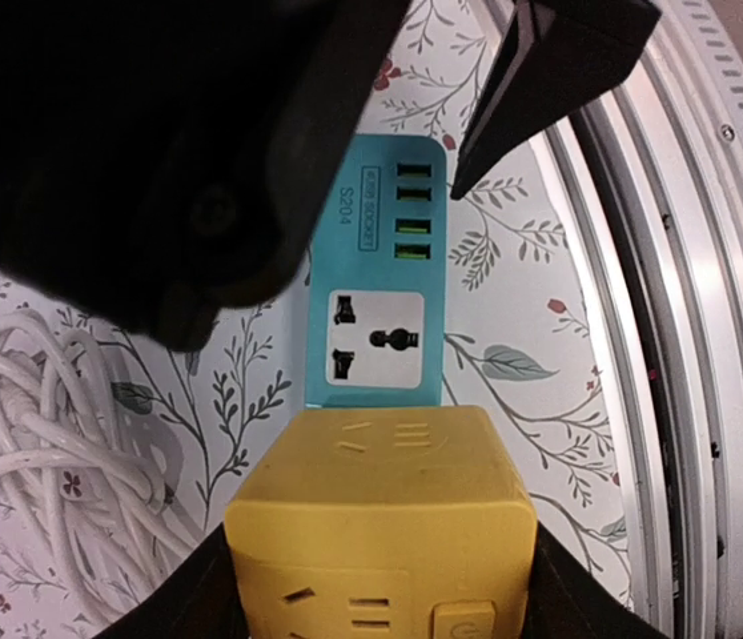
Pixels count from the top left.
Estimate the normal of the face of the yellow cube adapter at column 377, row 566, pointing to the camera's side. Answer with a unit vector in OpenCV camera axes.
(-0.07, 0.05, -1.00)
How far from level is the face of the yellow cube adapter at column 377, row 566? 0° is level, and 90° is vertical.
6°
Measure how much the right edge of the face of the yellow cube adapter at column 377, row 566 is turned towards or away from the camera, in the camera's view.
Towards the camera by 4°
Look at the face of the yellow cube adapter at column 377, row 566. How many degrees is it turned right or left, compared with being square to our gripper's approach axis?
Left by 3°
